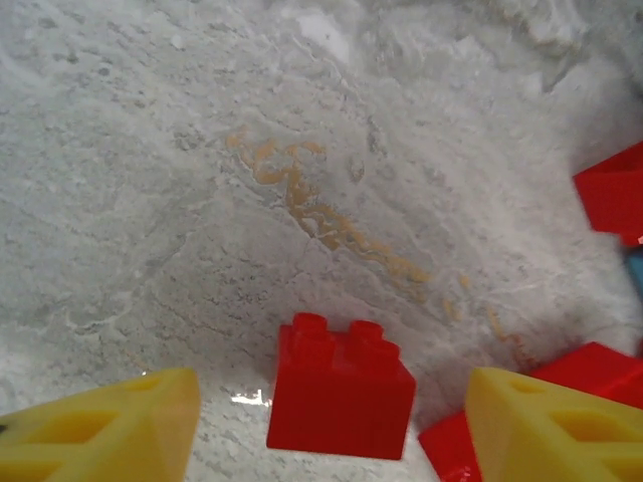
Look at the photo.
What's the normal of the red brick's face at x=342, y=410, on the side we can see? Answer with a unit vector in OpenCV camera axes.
[0.08, 0.09, -0.99]
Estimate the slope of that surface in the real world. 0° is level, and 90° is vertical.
1 deg
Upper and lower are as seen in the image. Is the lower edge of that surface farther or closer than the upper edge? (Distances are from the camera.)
farther
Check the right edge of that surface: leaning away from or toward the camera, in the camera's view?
away
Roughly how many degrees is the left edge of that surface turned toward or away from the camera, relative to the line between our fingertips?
toward by 6 deg
